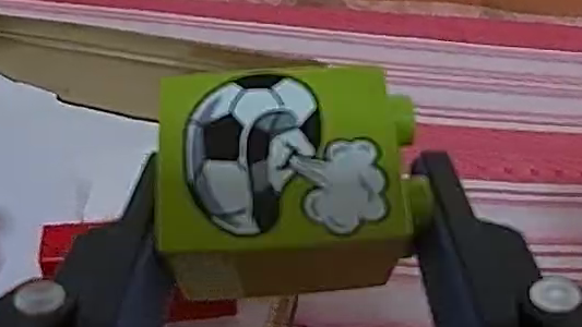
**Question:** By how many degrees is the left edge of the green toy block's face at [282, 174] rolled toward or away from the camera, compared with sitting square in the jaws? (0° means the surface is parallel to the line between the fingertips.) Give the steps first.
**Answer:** Normal (right, down, forward): (0.02, -0.42, -0.91)
Line between the fingertips: (1.00, 0.00, 0.01)
Result: toward the camera by 1°

